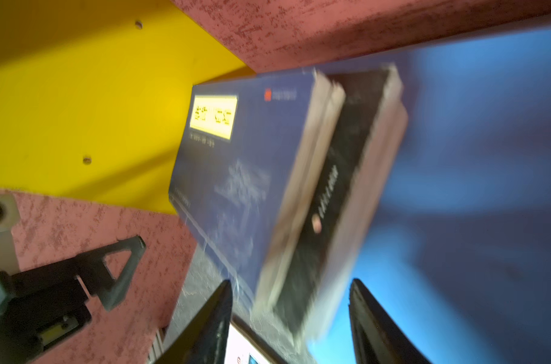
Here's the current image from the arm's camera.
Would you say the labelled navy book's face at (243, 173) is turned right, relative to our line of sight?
Nope.
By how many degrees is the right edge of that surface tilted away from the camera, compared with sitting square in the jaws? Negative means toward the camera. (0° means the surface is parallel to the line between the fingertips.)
-44
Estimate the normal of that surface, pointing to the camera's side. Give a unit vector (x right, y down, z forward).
x=-0.73, y=-0.11, z=-0.67
